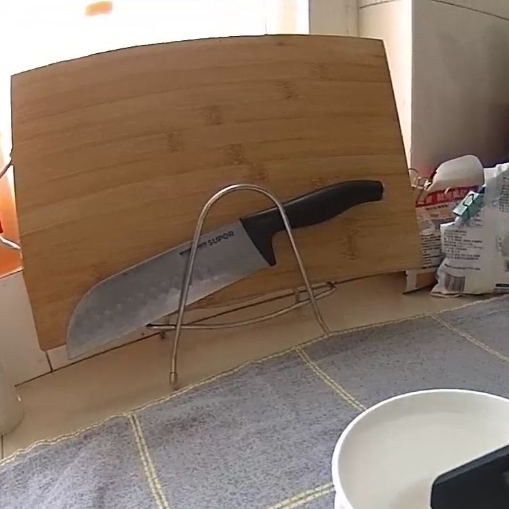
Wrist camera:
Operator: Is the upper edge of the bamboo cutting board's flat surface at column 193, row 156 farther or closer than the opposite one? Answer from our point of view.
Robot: farther
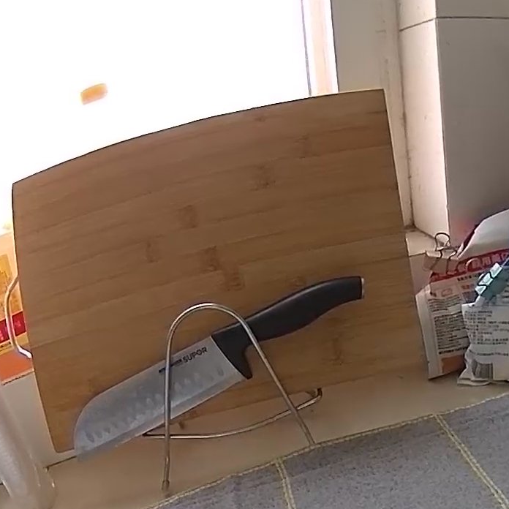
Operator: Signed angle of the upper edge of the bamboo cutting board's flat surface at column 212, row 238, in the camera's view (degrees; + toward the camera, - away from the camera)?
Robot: -8
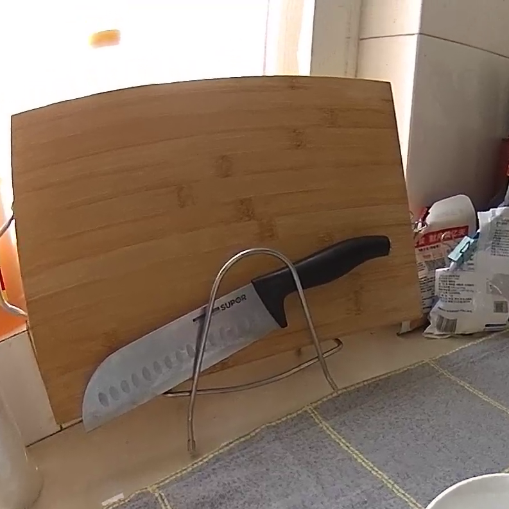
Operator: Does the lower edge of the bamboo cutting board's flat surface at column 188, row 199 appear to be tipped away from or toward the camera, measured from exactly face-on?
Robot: toward the camera
